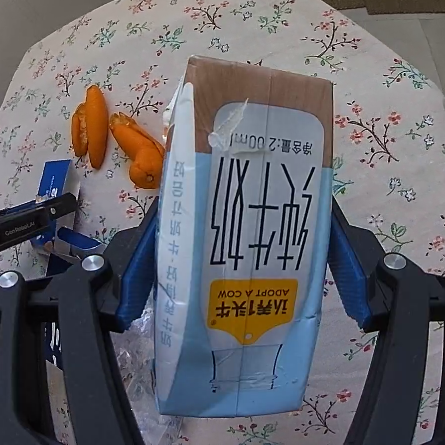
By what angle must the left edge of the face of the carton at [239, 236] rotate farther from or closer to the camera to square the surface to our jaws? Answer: Turn it farther from the camera by 13°
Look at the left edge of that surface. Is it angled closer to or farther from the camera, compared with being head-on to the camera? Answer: Closer
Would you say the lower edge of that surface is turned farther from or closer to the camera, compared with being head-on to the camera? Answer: Farther
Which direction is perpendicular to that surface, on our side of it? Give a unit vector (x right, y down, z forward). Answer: [0.16, 0.14, -0.98]
